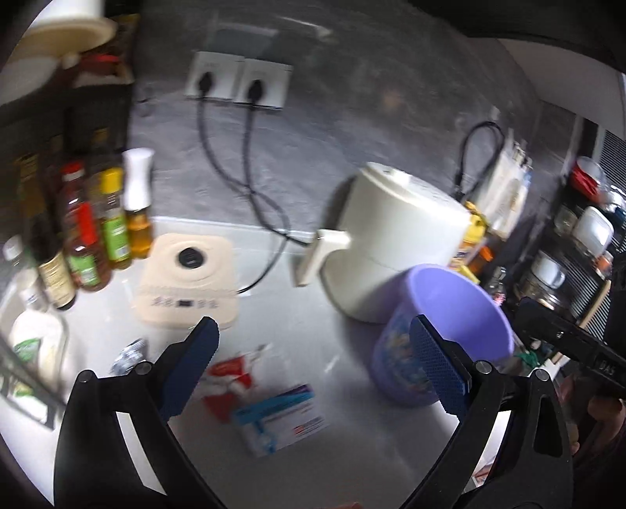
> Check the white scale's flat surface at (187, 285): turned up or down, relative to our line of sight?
Up
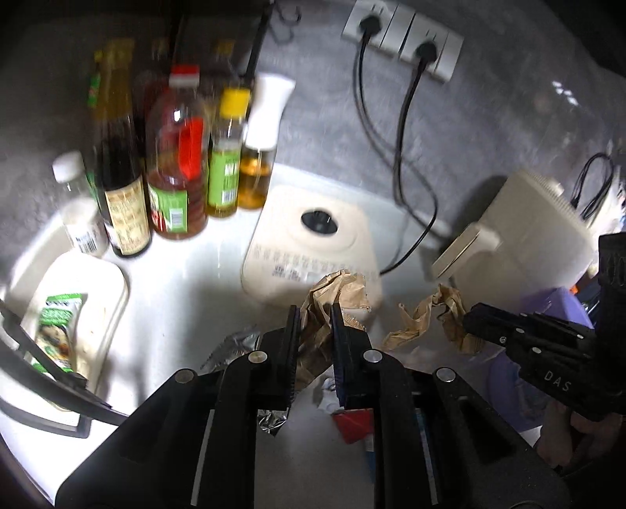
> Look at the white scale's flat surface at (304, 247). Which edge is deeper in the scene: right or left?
Right
